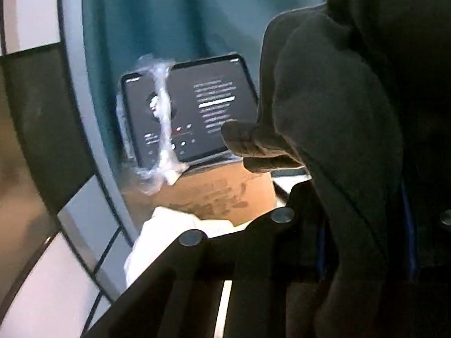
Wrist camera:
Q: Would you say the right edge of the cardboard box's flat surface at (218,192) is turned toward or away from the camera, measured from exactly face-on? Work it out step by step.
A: Normal (right, down, forward): x=0.31, y=0.43, z=-0.85
Result: away
